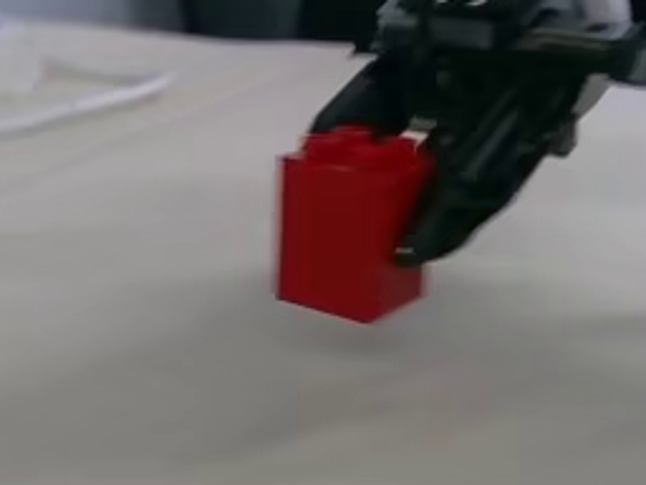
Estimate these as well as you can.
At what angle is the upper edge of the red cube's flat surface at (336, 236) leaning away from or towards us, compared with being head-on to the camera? Towards by 13 deg
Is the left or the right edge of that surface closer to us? Right
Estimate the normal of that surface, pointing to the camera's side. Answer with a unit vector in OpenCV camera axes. (-0.44, 0.21, -0.87)
